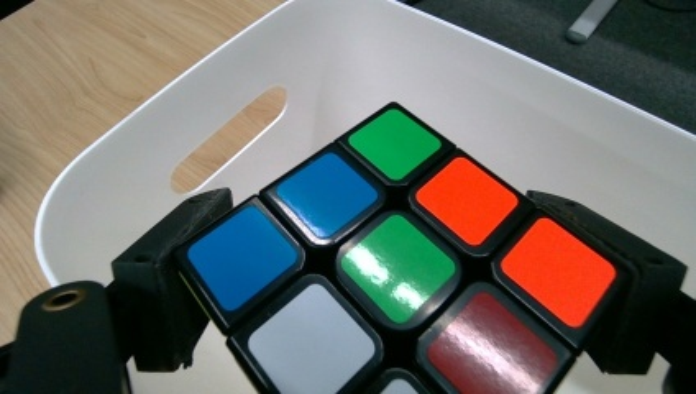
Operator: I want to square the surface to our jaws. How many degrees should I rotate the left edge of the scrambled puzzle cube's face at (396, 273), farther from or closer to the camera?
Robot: turn it closer to the camera by 1°
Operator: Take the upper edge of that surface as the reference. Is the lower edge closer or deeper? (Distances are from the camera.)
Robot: closer
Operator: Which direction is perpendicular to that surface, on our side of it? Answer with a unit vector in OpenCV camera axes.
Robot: x=-0.02, y=-0.48, z=-0.88
